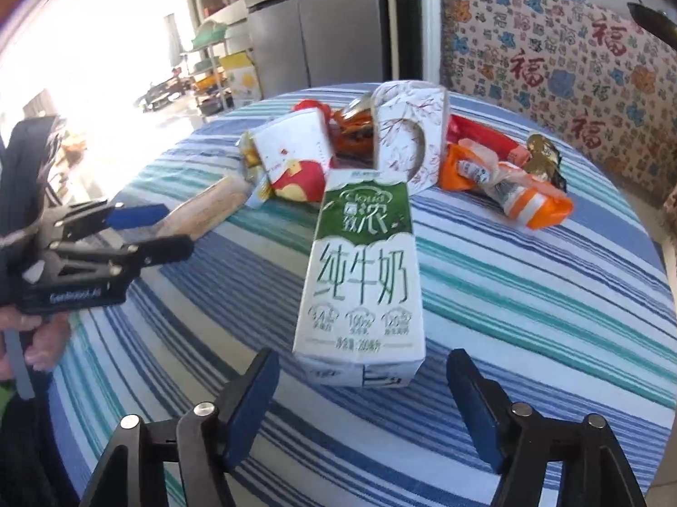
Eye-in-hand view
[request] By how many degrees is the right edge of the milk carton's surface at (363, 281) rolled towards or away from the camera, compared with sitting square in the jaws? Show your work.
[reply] Normal (right, down, forward): x=-0.08, y=-0.63, z=-0.77
Line between the fingertips: x=1.00, y=0.00, z=-0.07
Result: 1° towards
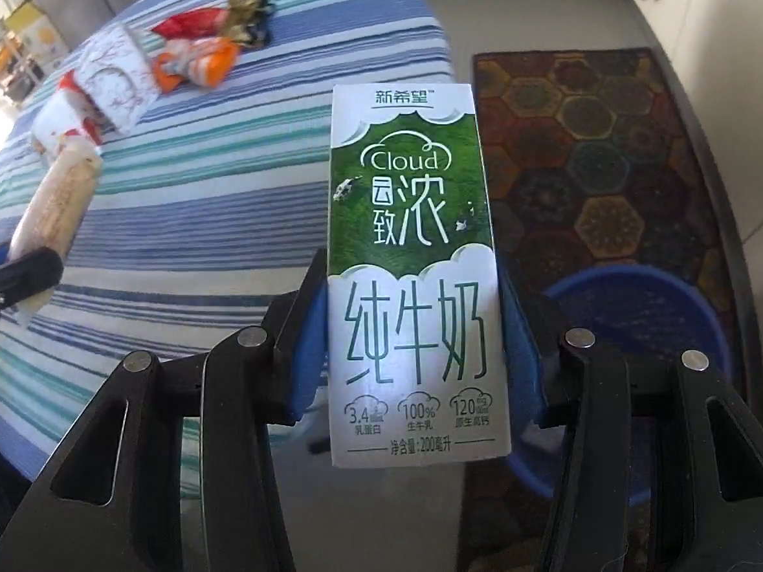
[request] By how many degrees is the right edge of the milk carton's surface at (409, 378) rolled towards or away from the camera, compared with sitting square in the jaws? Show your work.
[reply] Normal (right, down, forward): x=0.01, y=-0.15, z=-0.99
Line between the fingertips: x=1.00, y=0.01, z=-0.07
Result: 5° away
